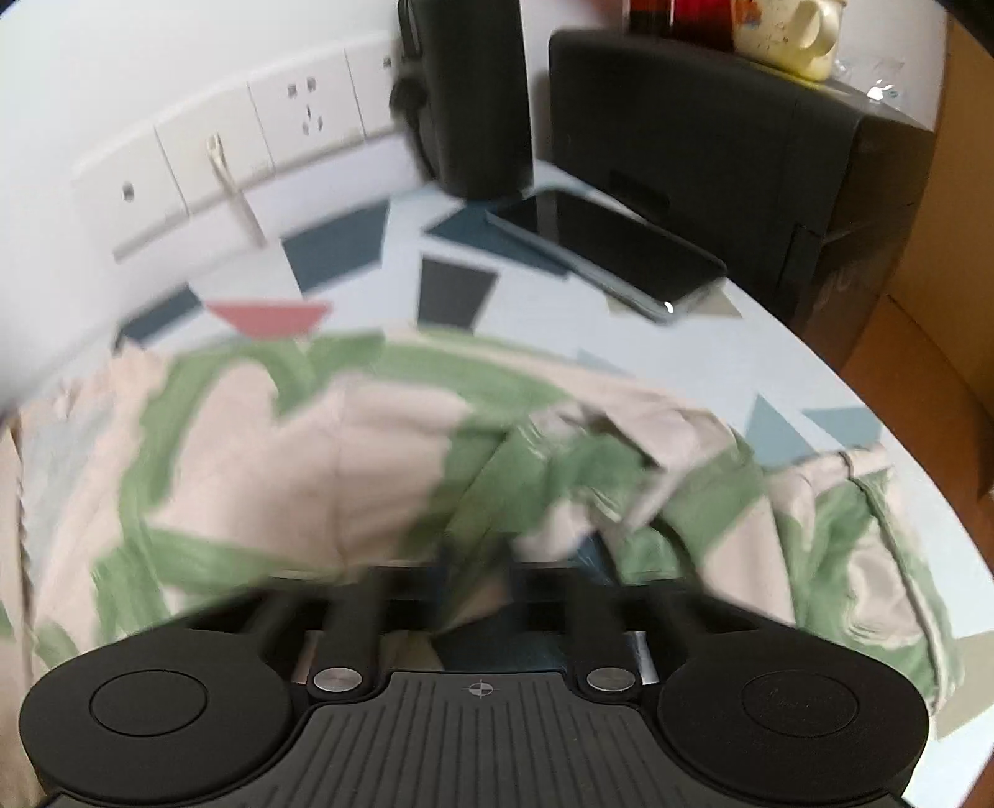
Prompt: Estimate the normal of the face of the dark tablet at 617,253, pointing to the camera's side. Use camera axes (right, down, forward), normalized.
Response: [-0.09, -0.63, -0.77]

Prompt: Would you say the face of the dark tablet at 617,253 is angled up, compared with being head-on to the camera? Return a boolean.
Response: True

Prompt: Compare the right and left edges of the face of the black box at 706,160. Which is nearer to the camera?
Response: Right.

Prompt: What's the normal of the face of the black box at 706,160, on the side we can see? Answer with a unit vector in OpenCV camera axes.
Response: [-0.86, 0.41, -0.30]

